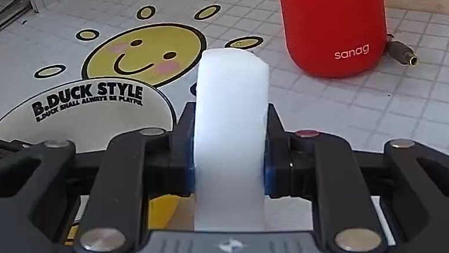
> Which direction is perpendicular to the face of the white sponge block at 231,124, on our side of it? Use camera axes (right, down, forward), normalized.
[-0.01, 0.08, -1.00]
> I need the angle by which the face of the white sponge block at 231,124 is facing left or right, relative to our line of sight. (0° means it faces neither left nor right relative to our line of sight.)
1 degree right
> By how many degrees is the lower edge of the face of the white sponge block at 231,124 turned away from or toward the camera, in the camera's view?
4 degrees away from the camera
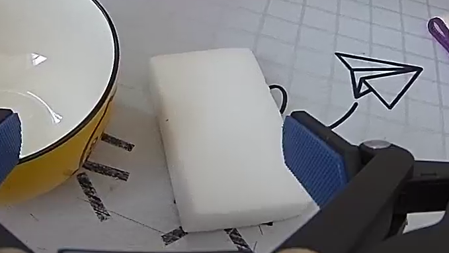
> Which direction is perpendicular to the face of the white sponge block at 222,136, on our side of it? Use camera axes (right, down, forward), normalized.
[0.14, -0.57, -0.81]
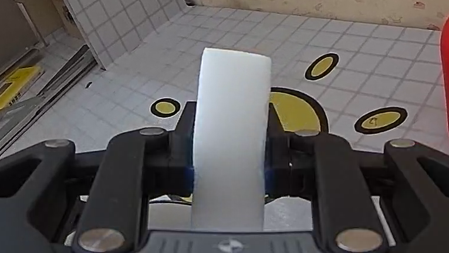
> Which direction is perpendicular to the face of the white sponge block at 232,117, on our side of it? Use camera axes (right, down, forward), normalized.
[0.05, -0.04, -1.00]
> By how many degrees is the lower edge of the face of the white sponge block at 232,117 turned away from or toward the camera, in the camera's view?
3 degrees toward the camera
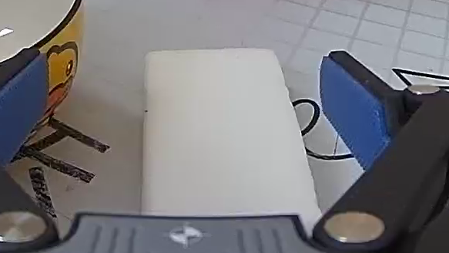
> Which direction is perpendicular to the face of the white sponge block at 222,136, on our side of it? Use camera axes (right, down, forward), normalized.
[0.05, -0.72, -0.69]
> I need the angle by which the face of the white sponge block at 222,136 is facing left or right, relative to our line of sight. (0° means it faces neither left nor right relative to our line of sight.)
4 degrees right
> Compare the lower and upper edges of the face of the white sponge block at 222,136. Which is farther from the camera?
the upper edge
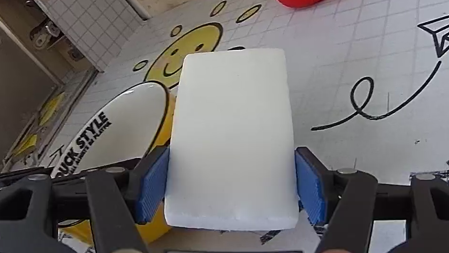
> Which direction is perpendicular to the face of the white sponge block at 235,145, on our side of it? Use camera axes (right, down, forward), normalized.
[-0.10, -0.48, -0.87]
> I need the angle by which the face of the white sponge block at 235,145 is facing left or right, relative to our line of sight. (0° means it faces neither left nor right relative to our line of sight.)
5 degrees left
